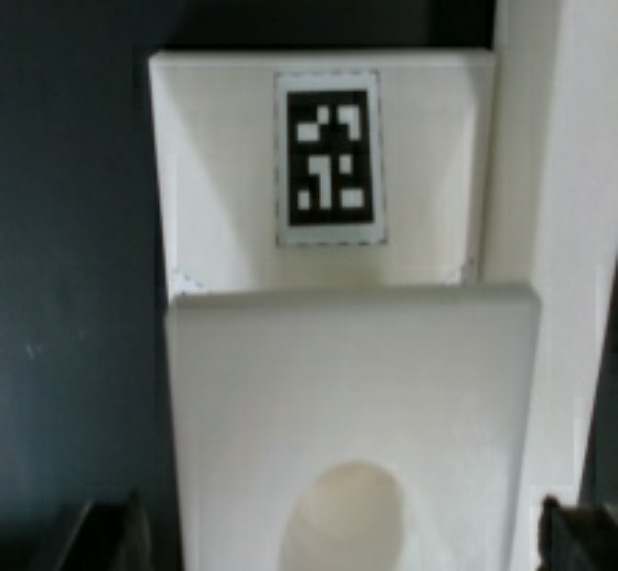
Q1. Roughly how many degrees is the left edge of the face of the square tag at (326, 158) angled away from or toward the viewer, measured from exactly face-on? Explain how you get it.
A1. Normal (right, down, forward): x=0.08, y=0.12, z=-0.99
Result: Toward by 7 degrees

